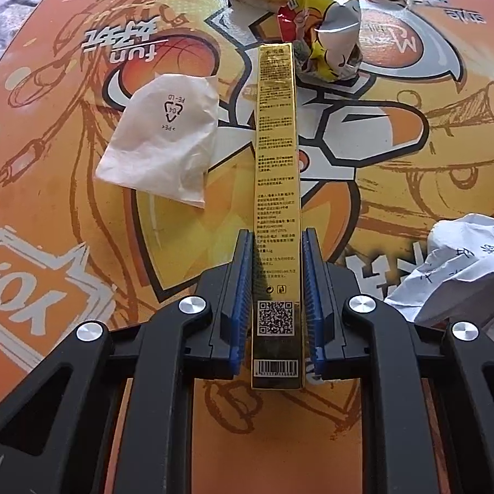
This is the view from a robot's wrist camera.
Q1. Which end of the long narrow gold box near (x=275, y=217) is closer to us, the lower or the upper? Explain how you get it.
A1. Ends: upper (x=276, y=43); lower (x=275, y=389)
Axis, lower to upper (right, down, forward): x=0.04, y=-0.97, z=0.26
Result: Lower

